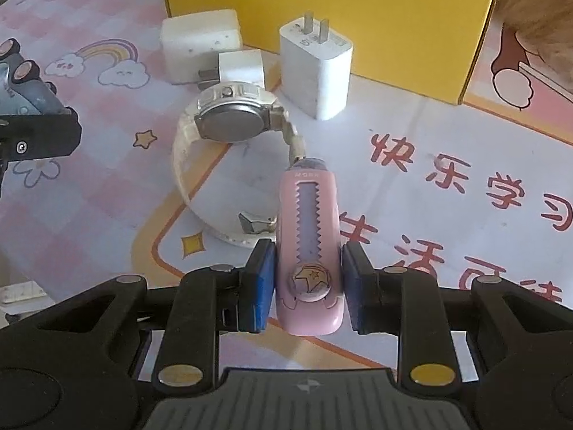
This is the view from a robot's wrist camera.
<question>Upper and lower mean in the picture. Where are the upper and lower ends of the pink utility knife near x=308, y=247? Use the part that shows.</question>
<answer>x=305, y=157 and x=311, y=336</answer>
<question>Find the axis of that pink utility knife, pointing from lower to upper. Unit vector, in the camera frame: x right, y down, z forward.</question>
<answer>[0.00, -0.86, 0.52]</answer>
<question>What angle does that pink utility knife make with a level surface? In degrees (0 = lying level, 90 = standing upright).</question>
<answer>0 degrees.</answer>
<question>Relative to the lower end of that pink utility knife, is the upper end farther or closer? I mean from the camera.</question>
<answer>Farther.</answer>
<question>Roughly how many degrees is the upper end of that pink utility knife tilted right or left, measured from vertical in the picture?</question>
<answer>Left by 2 degrees.</answer>
